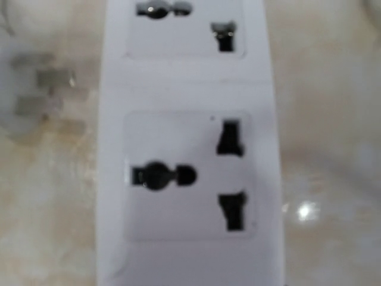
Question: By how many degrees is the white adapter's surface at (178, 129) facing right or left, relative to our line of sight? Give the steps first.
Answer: Normal (right, down, forward): [0.06, -0.22, -0.97]
Result: 1° right.

